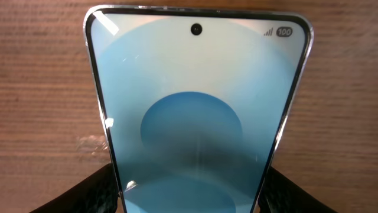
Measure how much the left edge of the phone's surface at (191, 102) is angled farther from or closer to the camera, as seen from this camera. Farther by 2 degrees.
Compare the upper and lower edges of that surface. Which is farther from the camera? Lower.
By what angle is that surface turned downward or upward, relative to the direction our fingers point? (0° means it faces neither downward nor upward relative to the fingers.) Down by 1 degree.
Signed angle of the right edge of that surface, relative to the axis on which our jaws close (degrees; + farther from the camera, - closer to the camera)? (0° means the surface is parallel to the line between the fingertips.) -2
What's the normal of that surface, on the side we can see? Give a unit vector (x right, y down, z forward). x=-0.04, y=0.46, z=-0.89
